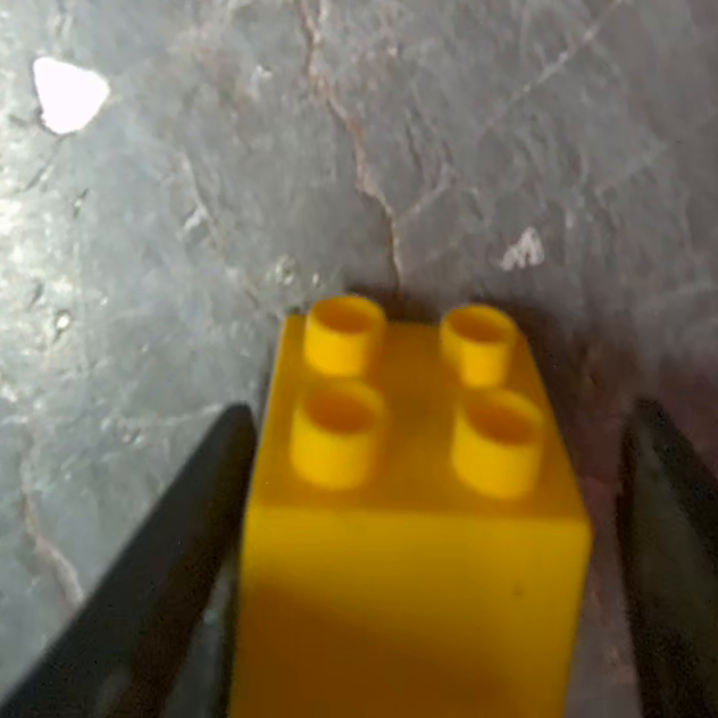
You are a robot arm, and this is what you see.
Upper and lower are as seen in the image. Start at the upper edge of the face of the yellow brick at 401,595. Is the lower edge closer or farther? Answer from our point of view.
Farther.
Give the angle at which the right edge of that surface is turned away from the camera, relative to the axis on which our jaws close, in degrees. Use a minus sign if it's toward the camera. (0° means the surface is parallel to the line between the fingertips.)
3
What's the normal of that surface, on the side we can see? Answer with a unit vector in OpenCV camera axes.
x=-0.01, y=0.53, z=-0.84
